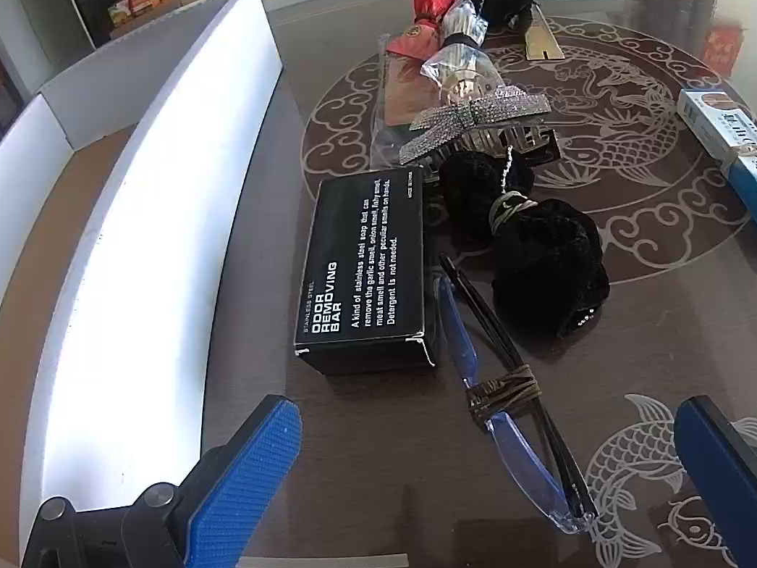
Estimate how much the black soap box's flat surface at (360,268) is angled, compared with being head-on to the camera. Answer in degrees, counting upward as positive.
36
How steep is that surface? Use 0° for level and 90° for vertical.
0°
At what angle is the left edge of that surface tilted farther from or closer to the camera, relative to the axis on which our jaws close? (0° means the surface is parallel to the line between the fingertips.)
4° farther from the camera
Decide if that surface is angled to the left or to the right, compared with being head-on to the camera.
To the left
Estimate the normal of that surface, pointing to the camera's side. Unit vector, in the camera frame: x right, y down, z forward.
[-0.24, -0.54, -0.81]
